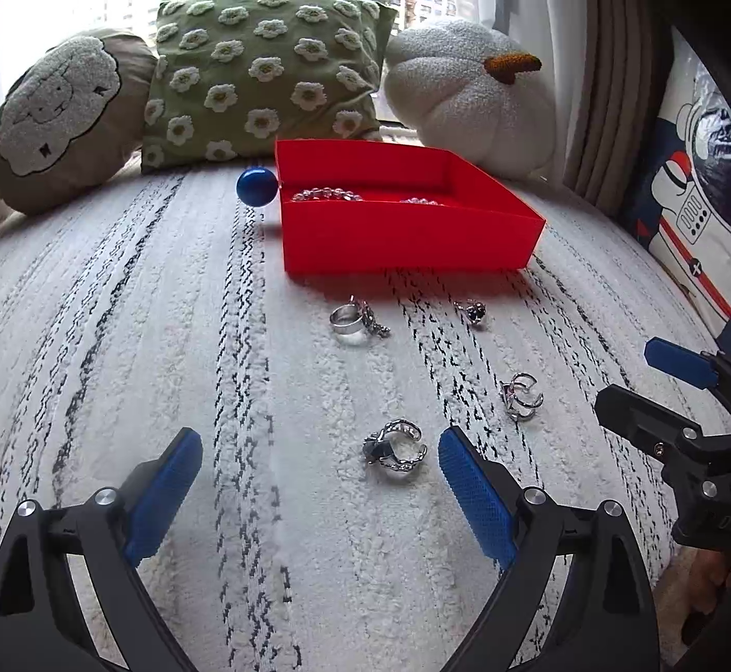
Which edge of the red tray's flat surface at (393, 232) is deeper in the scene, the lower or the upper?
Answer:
Lower
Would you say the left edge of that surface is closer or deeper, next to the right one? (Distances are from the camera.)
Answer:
Closer
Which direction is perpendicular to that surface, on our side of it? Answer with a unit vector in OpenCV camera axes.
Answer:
x=0.22, y=0.76, z=-0.61
